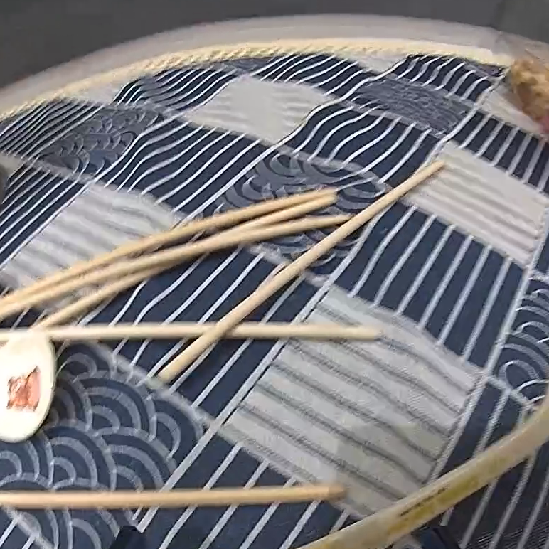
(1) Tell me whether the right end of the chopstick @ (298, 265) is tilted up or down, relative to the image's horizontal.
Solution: up
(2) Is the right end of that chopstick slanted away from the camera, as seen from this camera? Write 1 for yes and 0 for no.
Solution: 1
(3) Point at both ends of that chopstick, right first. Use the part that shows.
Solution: (442, 162) and (161, 380)
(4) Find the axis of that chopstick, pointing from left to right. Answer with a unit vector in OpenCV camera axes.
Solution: x=0.69, y=-0.55, z=0.47
